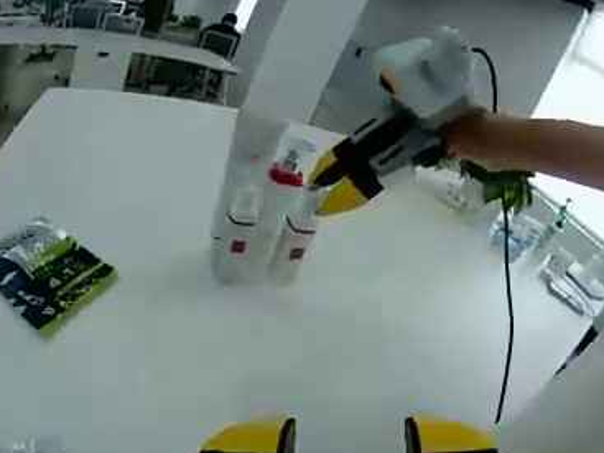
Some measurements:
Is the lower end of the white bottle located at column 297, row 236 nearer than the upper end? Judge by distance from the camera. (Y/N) N
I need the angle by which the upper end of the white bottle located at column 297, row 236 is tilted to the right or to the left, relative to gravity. 0°.
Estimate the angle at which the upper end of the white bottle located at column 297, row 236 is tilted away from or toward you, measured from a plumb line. Toward by 6°.
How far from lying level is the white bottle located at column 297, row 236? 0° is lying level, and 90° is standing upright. 84°.
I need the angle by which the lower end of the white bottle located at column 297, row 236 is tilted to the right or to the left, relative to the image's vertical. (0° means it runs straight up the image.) Left by 23°.
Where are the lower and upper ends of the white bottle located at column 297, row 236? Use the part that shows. column 277, row 284 and column 317, row 189
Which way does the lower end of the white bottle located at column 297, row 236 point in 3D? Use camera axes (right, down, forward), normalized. x=-0.33, y=0.78, z=0.54
